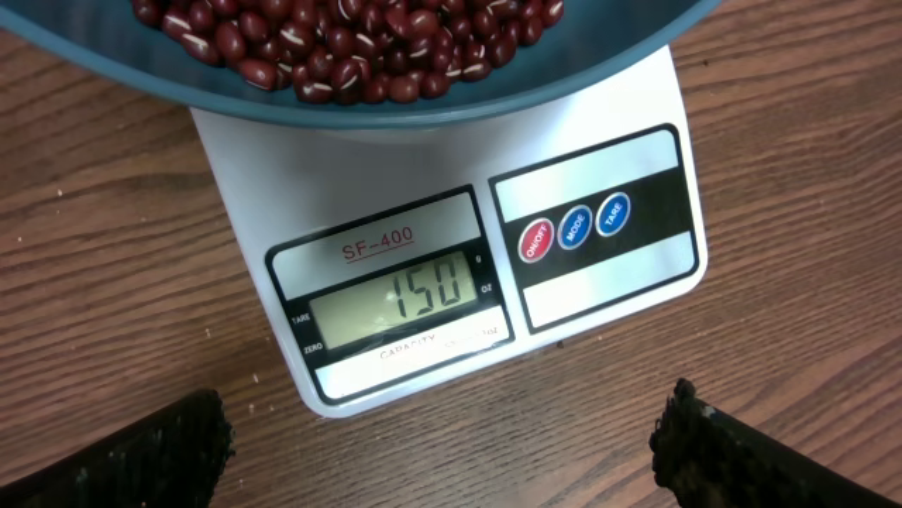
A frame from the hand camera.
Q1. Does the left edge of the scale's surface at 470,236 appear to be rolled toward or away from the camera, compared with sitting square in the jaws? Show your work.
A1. Normal (right, down, forward): [0.17, 0.18, -0.97]
Line between the fingertips: [1.00, 0.01, 0.00]
Result: Toward the camera.

